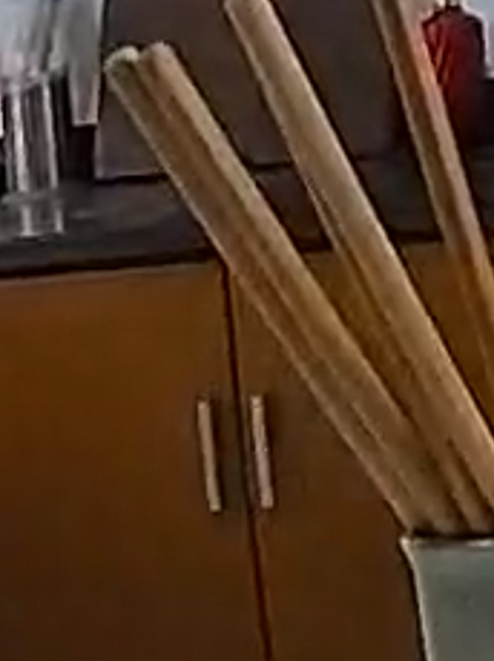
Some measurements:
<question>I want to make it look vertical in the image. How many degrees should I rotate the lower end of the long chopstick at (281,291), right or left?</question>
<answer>Turn it left by 32°.</answer>
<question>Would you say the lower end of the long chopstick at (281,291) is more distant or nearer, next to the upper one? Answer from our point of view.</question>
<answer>More distant.</answer>
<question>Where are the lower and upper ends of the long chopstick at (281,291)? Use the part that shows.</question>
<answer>(442,539) and (129,40)</answer>
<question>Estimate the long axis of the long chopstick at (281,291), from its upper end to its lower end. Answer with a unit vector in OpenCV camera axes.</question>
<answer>[0.53, 0.79, 0.31]</answer>
